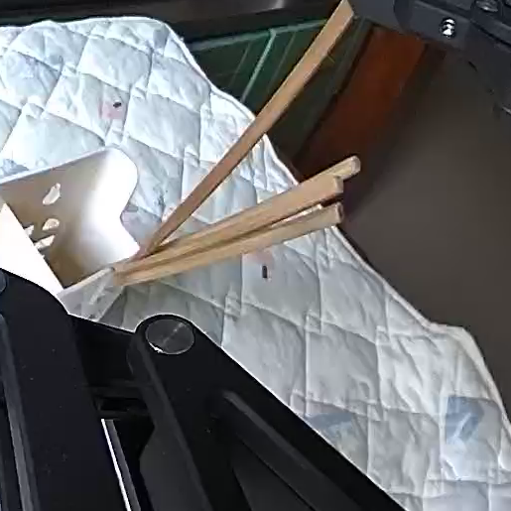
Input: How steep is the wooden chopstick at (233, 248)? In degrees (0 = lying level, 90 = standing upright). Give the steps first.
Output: Ends: right (342, 210); left (121, 278)
Axis, left to right (right, down, forward): [0.80, -0.19, -0.57]
Up: [0.48, -0.59, -0.65]
Result: 60°.
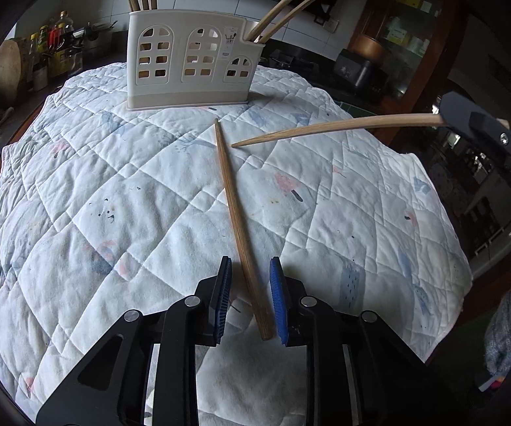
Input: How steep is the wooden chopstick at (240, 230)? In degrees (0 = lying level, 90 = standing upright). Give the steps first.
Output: Ends: lower (267, 339); upper (215, 118)
Axis, upper to lower (right, down, forward): [0.24, 0.81, -0.53]
Up: [0.26, -0.59, -0.76]
Result: 1°.
